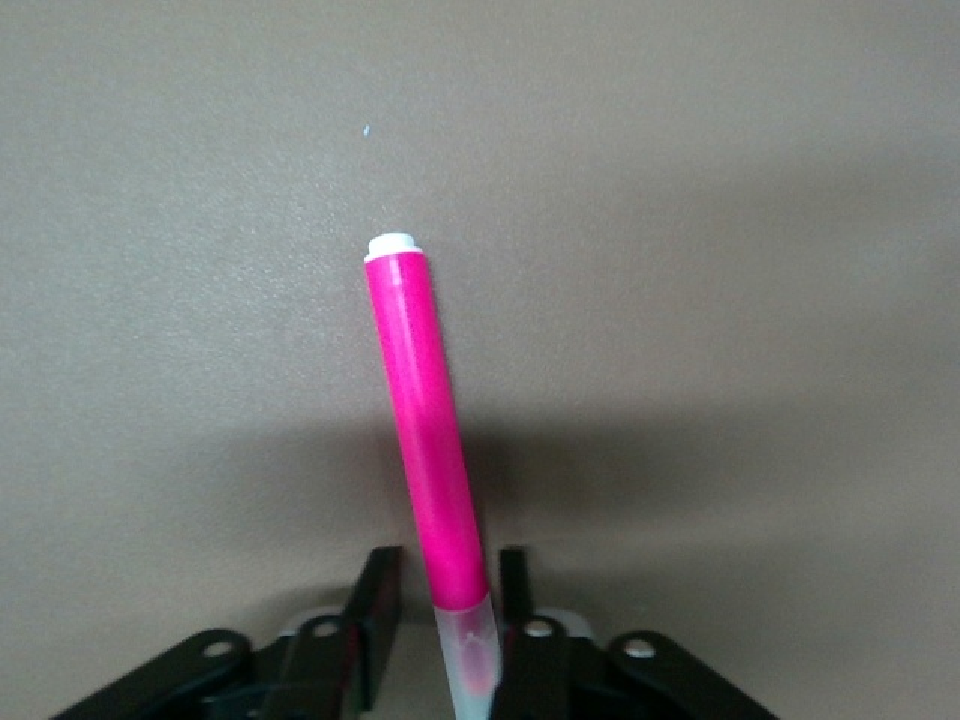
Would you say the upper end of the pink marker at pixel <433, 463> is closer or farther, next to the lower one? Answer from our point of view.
Closer.
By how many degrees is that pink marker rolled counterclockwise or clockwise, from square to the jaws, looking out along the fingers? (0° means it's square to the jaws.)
CCW by 9°.
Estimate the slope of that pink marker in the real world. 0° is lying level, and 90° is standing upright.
2°.
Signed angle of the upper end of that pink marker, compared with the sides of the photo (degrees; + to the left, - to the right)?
11
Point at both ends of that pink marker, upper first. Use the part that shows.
<388, 233> and <485, 719>
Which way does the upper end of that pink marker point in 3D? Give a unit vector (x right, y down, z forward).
[-0.18, -0.98, -0.09]
